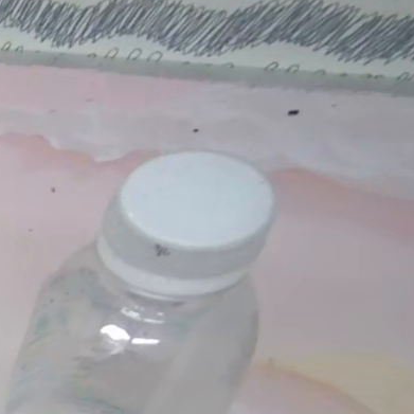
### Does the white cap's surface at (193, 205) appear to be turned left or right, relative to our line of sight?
right

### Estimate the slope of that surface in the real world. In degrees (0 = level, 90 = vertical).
2 degrees

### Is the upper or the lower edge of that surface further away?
the upper edge

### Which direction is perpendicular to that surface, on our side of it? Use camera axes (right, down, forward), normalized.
(0.26, -0.73, -0.64)

